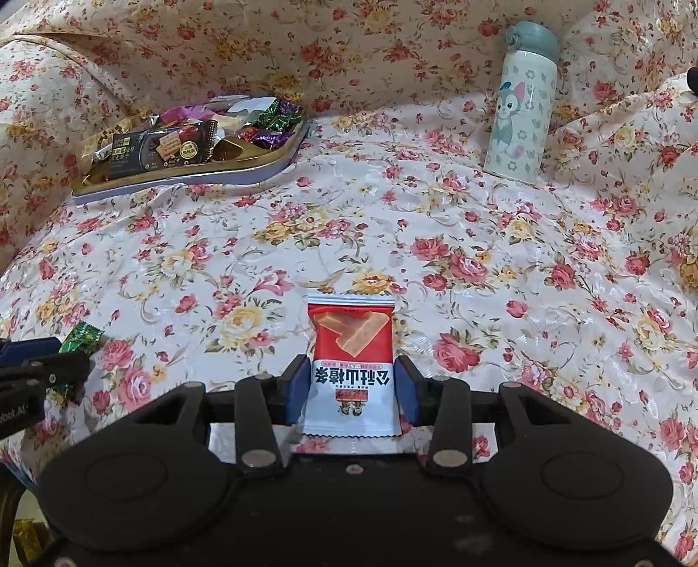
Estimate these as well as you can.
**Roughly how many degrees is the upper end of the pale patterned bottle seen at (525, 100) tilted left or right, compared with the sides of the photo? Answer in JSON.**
{"direction": "right", "degrees": 9}

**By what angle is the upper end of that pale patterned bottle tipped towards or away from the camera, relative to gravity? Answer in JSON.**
{"direction": "away", "degrees": 20}

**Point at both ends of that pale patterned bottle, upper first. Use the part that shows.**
(534, 23) and (510, 179)

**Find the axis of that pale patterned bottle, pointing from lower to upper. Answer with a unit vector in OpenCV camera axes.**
x=0.12, y=-0.88, z=-0.47

